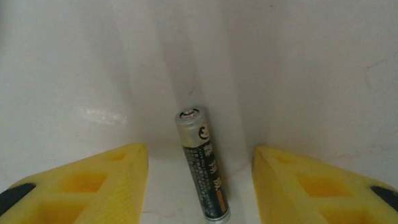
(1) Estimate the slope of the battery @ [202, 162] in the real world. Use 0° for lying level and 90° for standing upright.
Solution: 1°
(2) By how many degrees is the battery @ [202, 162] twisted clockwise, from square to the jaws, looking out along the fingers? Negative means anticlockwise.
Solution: -15
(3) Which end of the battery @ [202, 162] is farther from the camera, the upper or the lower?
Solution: the lower end
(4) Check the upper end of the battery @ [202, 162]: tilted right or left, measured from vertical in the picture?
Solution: left
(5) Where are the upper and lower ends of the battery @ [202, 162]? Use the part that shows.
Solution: [187, 108] and [219, 223]
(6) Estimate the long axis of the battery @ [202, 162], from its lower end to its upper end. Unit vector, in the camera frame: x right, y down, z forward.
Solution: [-0.24, -0.89, -0.39]
